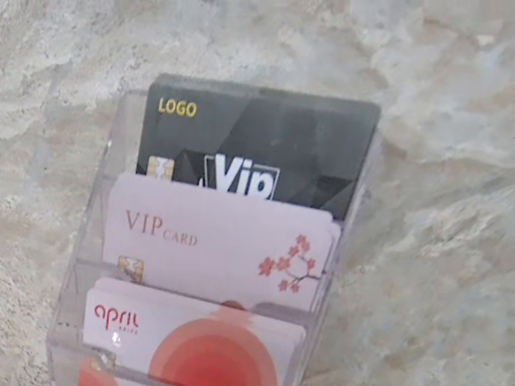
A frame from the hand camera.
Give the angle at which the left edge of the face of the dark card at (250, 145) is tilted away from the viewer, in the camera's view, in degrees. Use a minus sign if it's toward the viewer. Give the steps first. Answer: Normal (right, down, forward): [-0.12, -0.13, -0.98]
Result: 8
